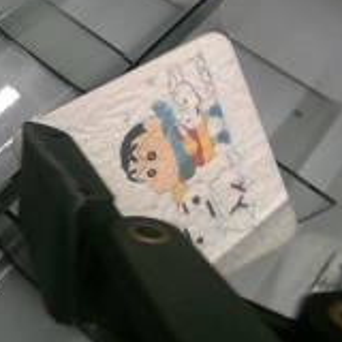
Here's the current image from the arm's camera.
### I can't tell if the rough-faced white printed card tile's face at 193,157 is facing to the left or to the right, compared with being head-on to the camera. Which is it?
To the right.

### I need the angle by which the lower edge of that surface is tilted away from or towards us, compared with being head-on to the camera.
3 degrees away from us.

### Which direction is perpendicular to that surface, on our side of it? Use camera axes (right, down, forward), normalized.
[0.54, 0.07, -0.84]

